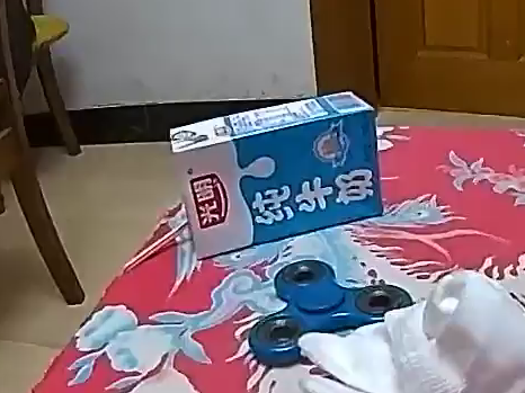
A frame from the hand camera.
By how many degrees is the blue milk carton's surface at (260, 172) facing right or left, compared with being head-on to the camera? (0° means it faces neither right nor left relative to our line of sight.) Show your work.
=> Normal (right, down, forward): x=0.18, y=0.38, z=-0.90
Result: 11° right
